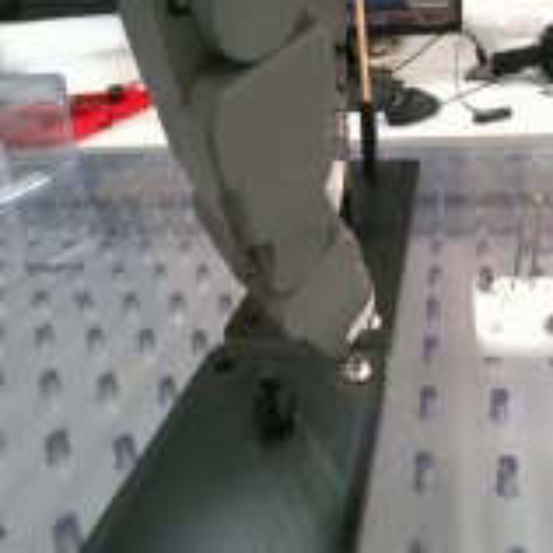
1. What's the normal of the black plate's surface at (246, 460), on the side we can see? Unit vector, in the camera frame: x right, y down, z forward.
(-0.12, -0.90, -0.43)
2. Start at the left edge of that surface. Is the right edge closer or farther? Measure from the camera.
Closer
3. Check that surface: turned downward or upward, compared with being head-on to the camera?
Up
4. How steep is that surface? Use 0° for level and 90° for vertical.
1 degree
